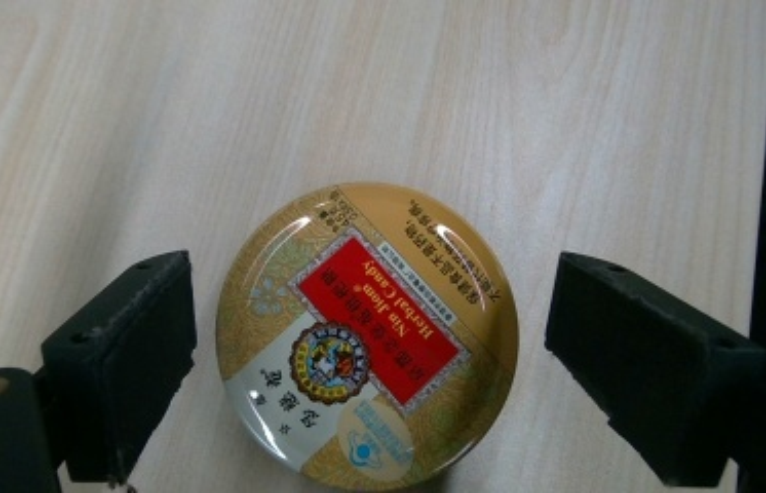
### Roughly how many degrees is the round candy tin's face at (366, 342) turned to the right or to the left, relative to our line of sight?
to the right by 5°

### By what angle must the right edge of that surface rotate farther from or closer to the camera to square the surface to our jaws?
turn it closer to the camera by 1°

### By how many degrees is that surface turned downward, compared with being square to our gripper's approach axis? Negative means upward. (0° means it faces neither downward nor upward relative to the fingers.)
-27

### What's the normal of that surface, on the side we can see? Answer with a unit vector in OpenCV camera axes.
x=0.13, y=-0.17, z=-0.98

